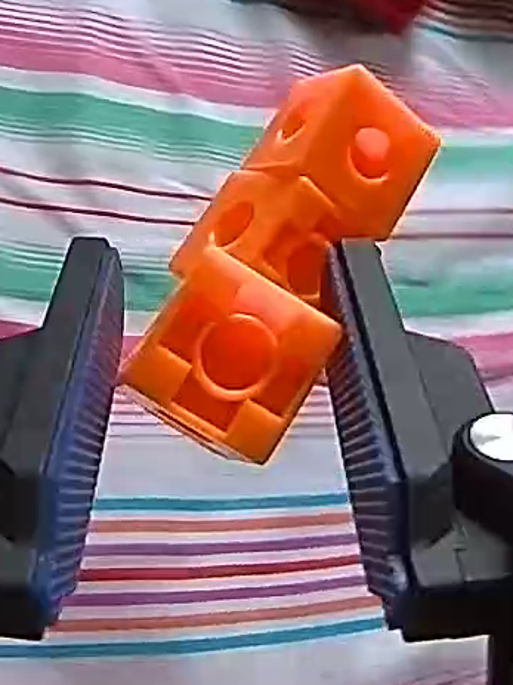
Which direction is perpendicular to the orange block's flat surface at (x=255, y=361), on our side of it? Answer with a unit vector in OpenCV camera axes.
x=0.05, y=0.09, z=-0.99
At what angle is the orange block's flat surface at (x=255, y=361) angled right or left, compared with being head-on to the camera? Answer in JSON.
{"direction": "right", "degrees": 3}
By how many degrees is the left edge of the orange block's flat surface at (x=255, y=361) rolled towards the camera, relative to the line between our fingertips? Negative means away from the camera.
0
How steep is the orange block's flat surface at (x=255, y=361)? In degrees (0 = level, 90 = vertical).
34°
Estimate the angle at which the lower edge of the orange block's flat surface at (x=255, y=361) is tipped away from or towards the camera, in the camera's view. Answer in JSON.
{"direction": "away", "degrees": 7}
